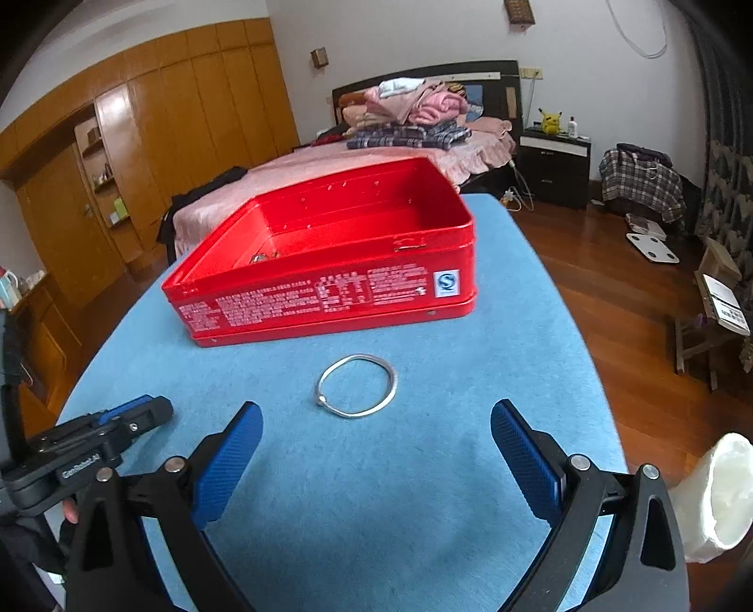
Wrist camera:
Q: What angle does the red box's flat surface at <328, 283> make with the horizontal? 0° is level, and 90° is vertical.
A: 90 degrees.
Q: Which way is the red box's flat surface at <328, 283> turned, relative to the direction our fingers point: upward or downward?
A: Downward.
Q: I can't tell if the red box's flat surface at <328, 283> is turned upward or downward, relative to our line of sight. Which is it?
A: Downward.
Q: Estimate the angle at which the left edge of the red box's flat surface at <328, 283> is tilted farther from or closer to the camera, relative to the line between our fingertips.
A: Farther from the camera by 1 degree.
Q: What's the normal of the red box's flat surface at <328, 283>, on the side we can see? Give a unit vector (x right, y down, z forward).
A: [-0.03, 0.62, -0.78]
